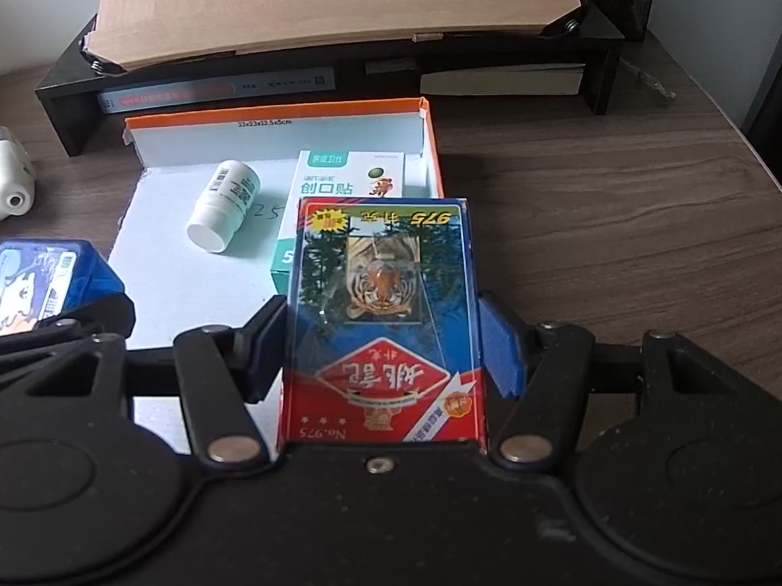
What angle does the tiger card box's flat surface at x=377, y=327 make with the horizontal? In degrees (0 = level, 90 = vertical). 9°
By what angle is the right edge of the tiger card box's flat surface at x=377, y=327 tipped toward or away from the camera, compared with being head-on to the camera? Away from the camera by 1°
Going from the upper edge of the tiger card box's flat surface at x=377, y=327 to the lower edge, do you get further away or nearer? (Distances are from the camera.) Nearer
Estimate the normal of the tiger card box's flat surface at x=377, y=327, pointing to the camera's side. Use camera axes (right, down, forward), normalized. x=0.03, y=-0.42, z=-0.90
